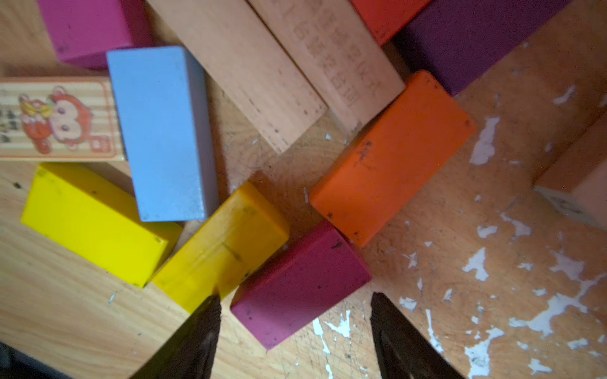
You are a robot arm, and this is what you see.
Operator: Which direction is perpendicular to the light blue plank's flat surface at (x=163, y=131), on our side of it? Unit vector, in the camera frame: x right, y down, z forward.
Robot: (0.04, 0.28, -0.96)
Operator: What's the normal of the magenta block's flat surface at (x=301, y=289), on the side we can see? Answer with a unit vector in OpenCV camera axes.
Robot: (-0.01, 0.31, -0.95)
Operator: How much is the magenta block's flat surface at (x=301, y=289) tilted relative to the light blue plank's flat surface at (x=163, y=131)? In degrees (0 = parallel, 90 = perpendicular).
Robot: 3 degrees
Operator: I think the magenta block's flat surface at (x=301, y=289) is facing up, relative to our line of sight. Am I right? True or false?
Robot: false
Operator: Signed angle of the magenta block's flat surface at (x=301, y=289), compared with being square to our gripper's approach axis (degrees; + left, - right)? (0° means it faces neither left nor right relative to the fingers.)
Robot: 2
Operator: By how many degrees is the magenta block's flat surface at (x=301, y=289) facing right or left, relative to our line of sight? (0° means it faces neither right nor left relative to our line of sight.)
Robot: left by 2 degrees
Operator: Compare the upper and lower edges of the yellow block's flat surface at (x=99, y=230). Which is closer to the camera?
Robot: upper
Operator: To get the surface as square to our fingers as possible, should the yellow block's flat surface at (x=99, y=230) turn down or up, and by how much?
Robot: turn it down by 13 degrees
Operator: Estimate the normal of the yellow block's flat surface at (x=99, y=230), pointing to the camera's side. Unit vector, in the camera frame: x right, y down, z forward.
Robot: (-0.01, 0.26, -0.97)
